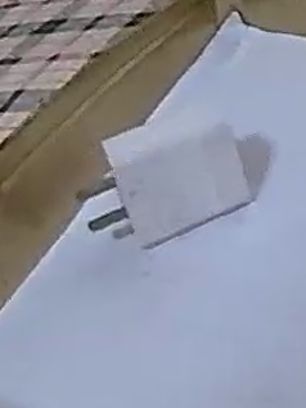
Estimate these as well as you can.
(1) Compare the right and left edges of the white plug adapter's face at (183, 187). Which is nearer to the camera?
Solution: the left edge
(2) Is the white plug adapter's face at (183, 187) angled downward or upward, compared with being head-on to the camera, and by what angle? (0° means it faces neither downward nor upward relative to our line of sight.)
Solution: 23° downward
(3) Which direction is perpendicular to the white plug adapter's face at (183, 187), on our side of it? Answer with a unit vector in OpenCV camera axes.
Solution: x=0.22, y=0.40, z=-0.89
